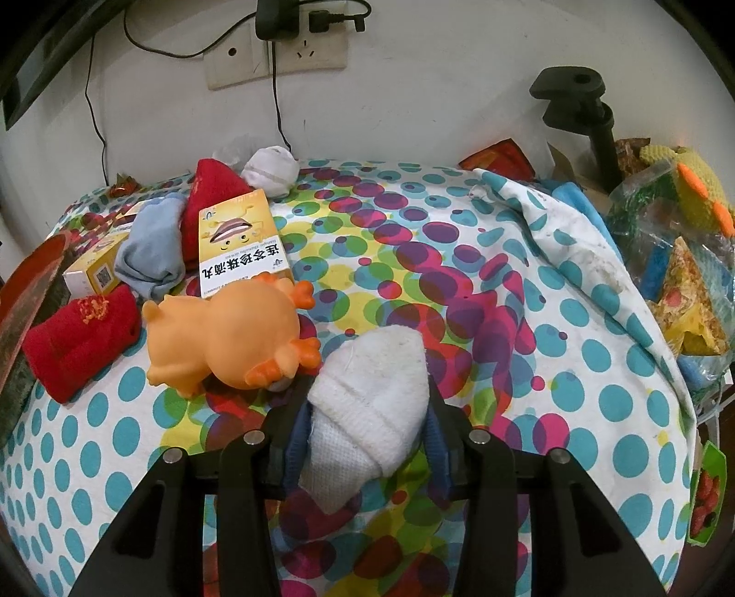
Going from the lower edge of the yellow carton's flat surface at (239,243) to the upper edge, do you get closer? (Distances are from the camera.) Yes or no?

No.

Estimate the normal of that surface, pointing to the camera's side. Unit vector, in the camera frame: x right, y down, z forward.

(0.05, -0.58, -0.82)

